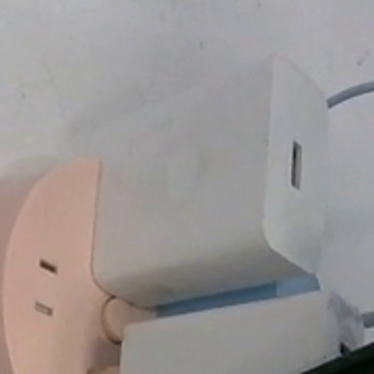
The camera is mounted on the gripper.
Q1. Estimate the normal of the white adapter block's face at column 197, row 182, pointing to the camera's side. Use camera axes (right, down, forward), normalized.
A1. (-0.56, -0.38, -0.74)

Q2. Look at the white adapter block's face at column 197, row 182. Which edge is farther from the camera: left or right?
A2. the left edge

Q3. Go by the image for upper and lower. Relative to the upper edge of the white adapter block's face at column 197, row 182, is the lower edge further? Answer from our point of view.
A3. no

